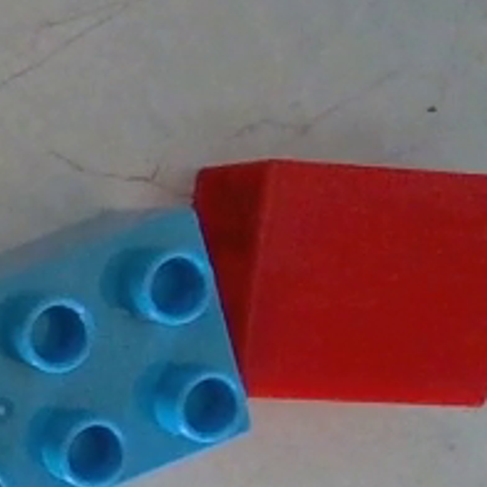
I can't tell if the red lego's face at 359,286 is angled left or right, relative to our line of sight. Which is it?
Right.
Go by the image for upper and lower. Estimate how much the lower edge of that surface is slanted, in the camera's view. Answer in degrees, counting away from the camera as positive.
4
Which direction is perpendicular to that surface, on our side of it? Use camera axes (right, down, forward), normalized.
[0.58, 0.01, -0.81]
